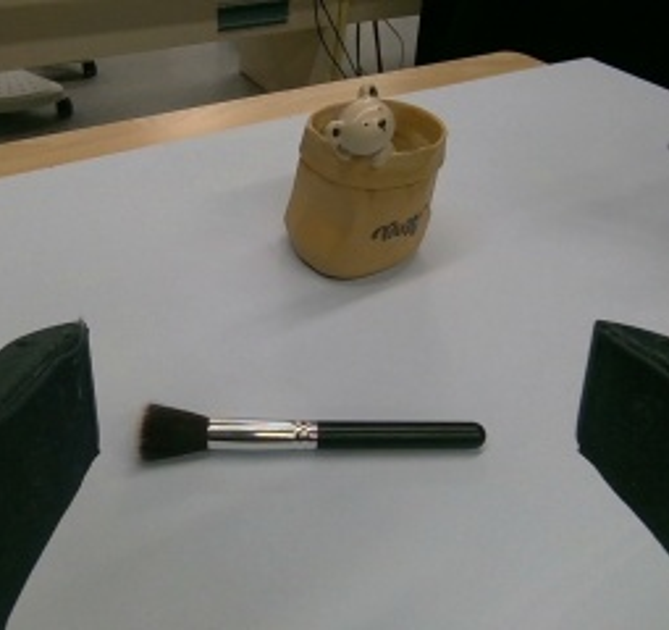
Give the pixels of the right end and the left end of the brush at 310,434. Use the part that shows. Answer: 484,437 and 141,430
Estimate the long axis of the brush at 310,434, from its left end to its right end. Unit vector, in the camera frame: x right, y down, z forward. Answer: (0.99, 0.03, 0.14)
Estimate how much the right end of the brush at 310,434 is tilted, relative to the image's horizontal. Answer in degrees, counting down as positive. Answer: 1
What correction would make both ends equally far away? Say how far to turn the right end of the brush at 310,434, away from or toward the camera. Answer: Turn it toward the camera by 6°.
